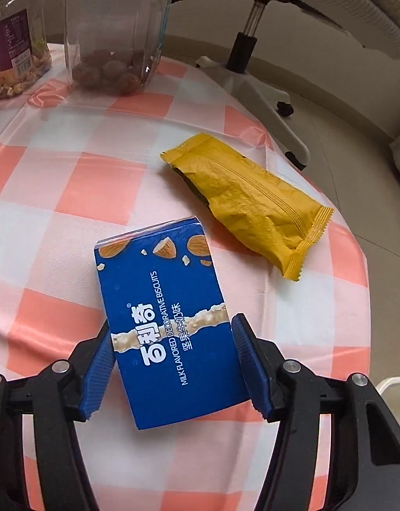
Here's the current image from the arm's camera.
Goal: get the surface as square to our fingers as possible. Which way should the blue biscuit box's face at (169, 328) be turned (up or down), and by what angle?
turn it 30 degrees down
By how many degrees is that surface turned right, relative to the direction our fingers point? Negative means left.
0
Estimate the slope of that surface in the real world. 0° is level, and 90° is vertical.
10 degrees
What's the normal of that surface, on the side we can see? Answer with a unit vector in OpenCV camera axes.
[0.11, -0.27, -0.95]
